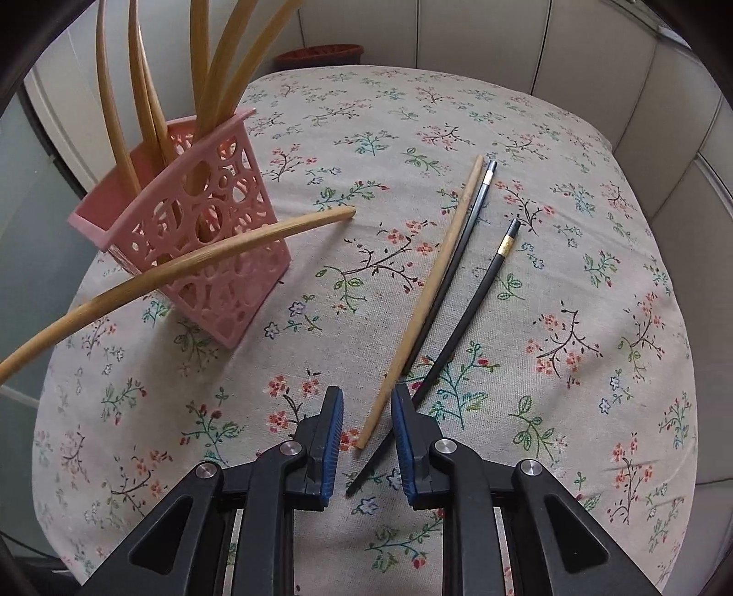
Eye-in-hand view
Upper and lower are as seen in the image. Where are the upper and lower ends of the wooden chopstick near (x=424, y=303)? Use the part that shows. (x=481, y=155) and (x=357, y=448)
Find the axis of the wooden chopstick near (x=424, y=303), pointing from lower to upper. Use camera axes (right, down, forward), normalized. (0.43, -0.81, 0.41)
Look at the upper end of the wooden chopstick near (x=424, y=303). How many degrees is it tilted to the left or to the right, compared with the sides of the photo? To the right by 23°
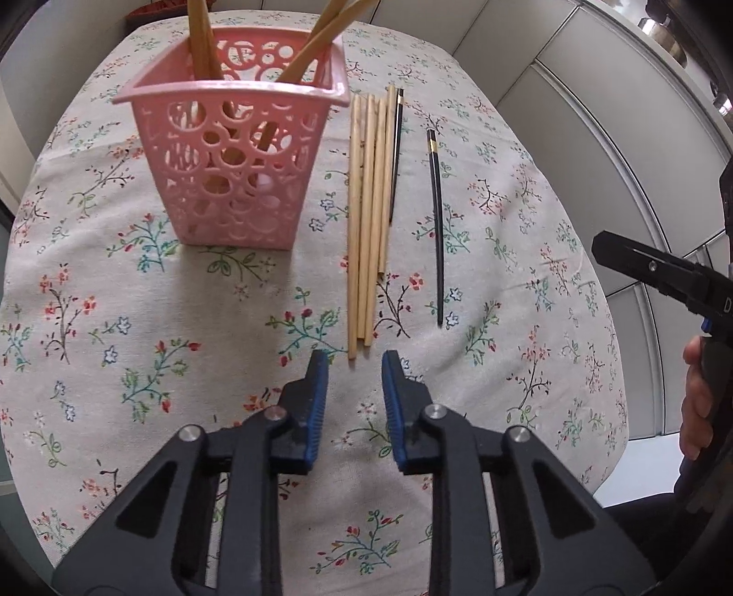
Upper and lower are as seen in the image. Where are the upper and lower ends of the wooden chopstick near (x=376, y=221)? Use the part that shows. (x=382, y=97) and (x=367, y=346)
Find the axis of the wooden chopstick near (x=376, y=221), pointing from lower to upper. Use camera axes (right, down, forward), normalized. (0.07, -0.93, 0.36)
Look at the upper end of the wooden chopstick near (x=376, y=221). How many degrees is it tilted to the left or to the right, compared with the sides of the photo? To the right by 3°
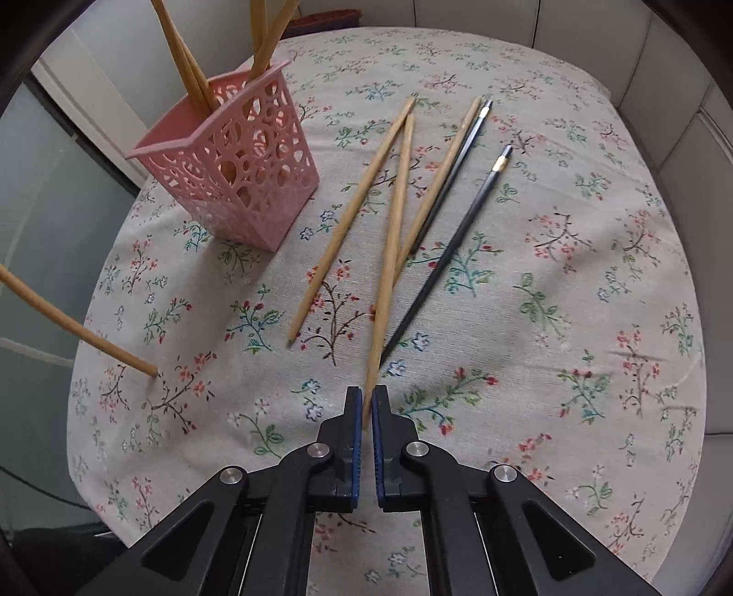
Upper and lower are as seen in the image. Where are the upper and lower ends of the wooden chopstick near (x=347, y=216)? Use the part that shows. (x=414, y=97) and (x=290, y=343)
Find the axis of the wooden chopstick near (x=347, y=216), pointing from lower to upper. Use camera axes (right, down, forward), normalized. (0.36, -0.89, 0.28)
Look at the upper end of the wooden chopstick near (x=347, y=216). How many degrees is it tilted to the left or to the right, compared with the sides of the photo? To the right by 27°
